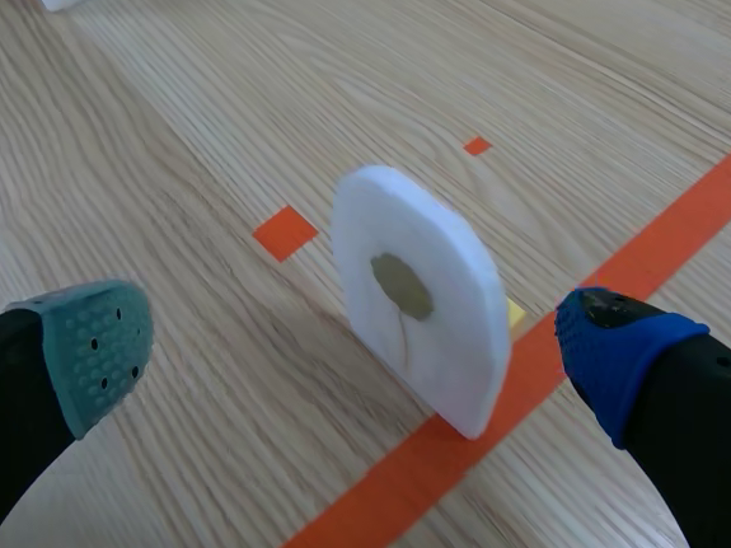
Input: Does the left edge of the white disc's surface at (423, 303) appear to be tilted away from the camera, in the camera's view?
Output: yes
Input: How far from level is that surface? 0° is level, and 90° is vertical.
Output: 87 degrees
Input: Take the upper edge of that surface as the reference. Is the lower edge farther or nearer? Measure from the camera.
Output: farther
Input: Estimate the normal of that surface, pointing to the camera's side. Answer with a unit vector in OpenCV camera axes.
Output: (-0.75, 0.56, -0.35)
